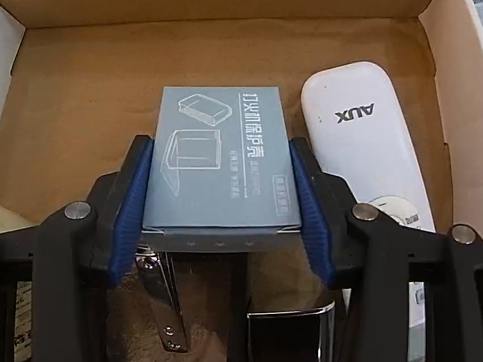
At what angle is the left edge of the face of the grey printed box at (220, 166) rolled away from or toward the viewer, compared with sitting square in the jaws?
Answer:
Away by 3 deg.
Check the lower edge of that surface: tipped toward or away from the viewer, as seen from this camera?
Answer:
Toward.
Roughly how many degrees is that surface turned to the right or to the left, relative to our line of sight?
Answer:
Left by 3 deg.
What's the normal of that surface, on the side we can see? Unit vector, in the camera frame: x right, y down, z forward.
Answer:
x=0.00, y=-0.51, z=-0.86
